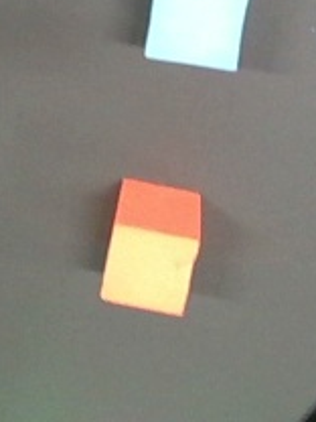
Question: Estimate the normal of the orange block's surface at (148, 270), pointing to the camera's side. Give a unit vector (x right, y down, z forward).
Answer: (-0.01, 0.51, -0.86)

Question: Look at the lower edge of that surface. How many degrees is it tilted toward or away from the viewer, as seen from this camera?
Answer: Away by 34 deg.

